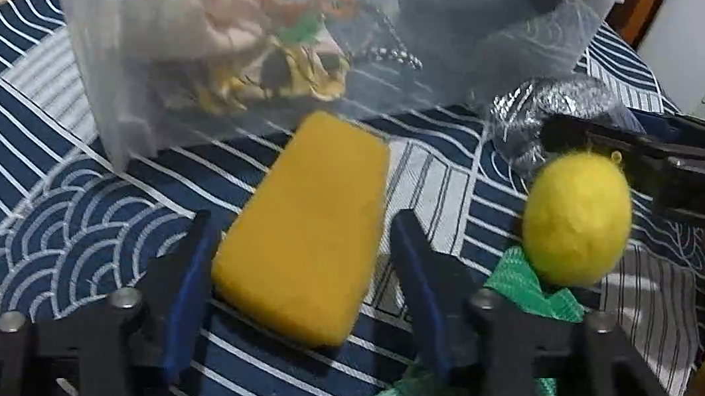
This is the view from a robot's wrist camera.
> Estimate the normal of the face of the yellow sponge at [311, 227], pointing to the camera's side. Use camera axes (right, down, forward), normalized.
[0.23, -0.50, -0.83]
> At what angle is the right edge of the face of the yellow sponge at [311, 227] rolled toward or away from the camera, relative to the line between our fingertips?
Away from the camera by 7°
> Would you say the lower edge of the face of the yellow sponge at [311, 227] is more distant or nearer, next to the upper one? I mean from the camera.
Nearer
